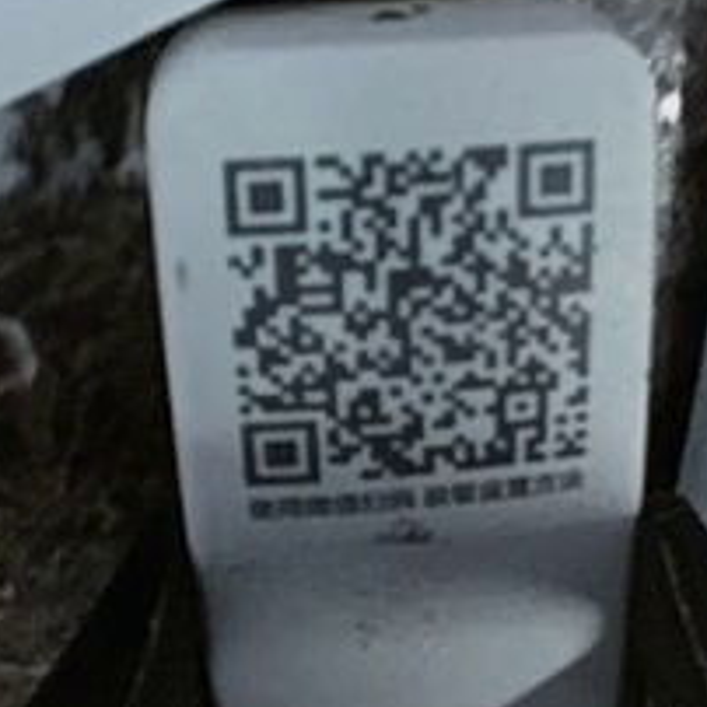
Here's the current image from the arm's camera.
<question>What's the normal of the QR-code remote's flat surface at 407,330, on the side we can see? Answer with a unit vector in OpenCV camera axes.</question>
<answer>(0.10, 0.44, -0.89)</answer>
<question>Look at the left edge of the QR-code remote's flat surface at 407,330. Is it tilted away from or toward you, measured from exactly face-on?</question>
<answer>toward</answer>
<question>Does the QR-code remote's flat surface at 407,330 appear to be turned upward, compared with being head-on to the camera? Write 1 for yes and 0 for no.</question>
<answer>0</answer>
